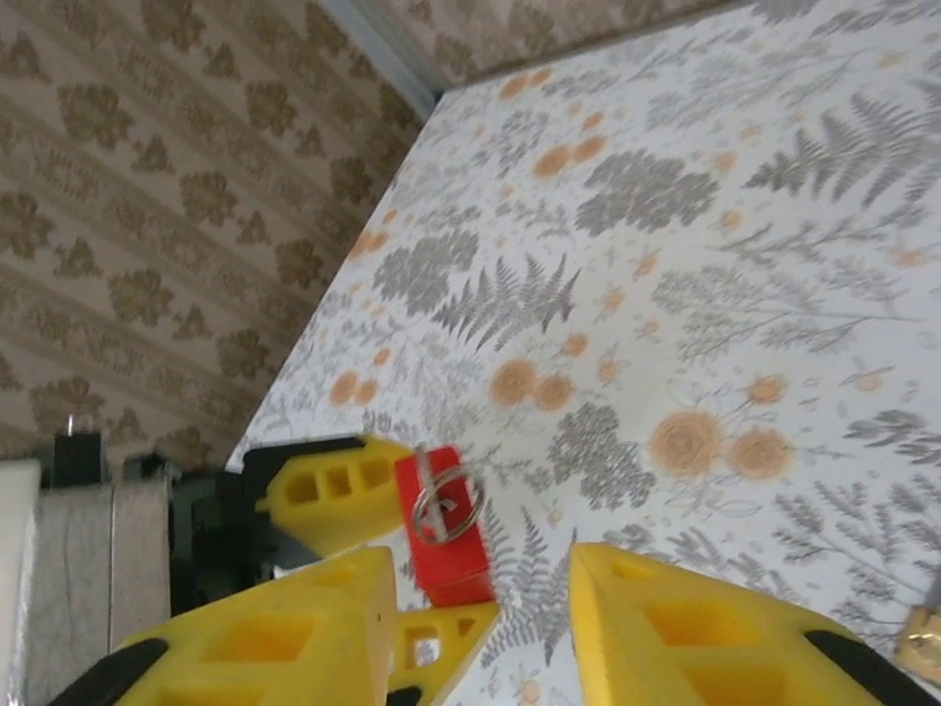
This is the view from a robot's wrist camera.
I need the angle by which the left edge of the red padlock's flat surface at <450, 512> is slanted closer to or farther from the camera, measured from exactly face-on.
farther by 7 deg
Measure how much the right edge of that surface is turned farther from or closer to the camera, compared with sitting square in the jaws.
closer by 4 deg
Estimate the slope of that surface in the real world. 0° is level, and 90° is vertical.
32 deg
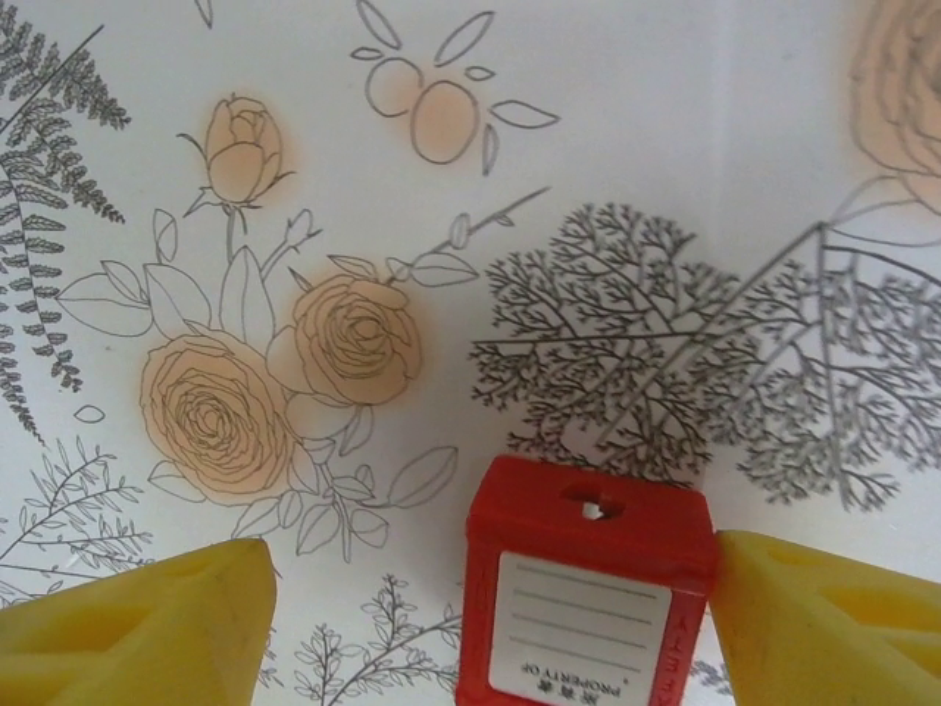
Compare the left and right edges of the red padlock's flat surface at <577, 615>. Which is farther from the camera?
left
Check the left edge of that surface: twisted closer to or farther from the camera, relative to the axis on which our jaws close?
farther
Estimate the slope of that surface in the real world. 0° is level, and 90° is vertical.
1 deg
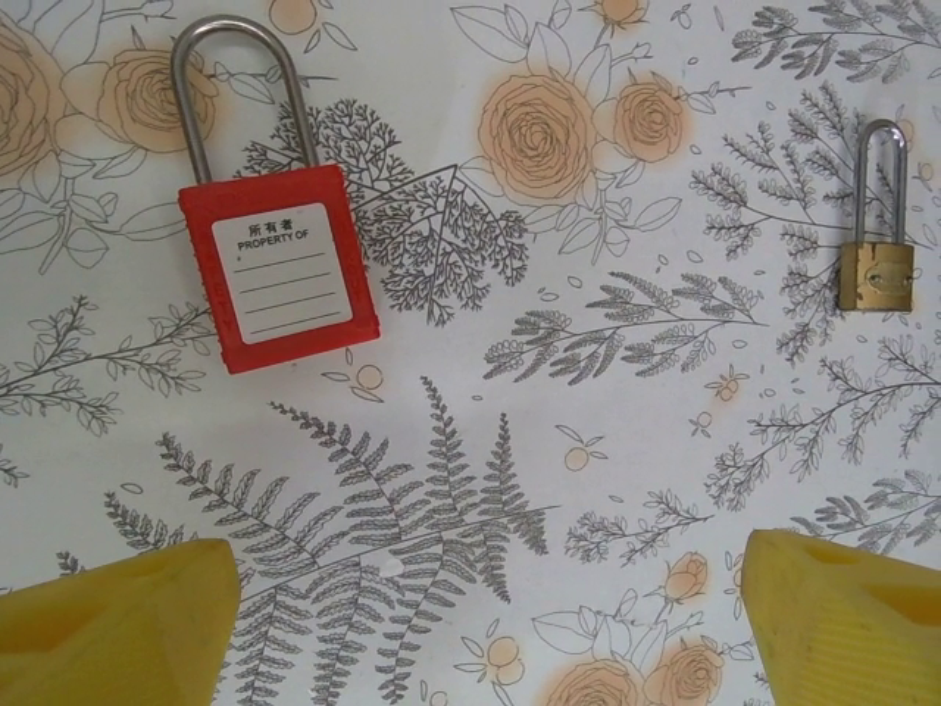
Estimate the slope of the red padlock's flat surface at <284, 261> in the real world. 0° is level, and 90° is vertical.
0 deg
